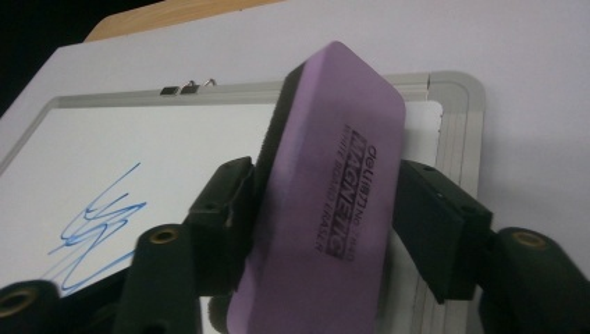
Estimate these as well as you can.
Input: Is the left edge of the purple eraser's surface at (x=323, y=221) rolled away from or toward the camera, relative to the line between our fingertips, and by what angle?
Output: 27° toward the camera
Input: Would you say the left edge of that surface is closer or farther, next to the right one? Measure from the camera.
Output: Closer
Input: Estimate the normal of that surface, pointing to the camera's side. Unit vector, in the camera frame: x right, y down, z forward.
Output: [0.47, -0.17, -0.87]
